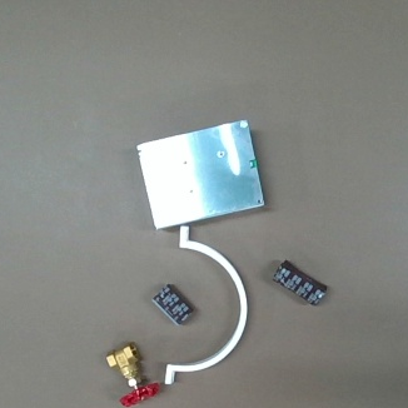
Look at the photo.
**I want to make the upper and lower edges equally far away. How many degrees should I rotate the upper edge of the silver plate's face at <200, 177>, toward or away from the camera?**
turn it 6° toward the camera

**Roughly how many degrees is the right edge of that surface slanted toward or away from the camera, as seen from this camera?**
3° toward the camera

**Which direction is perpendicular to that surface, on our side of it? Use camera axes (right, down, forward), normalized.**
x=-0.05, y=-0.04, z=-1.00

